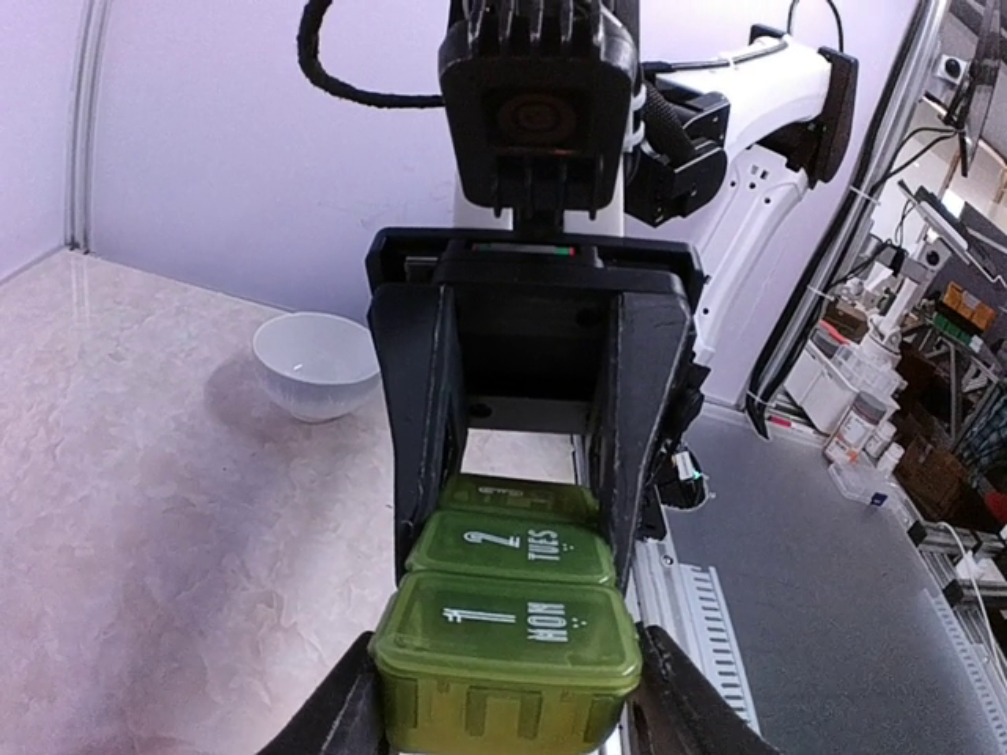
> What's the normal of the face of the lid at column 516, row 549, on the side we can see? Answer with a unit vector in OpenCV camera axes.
[0.08, -0.96, -0.27]
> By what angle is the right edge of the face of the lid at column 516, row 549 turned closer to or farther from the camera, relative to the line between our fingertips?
6° farther.
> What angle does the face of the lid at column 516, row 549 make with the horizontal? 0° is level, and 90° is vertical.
20°.
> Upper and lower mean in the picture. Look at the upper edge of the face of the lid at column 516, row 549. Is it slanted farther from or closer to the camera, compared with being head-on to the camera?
Farther.
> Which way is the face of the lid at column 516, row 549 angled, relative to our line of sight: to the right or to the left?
Right.
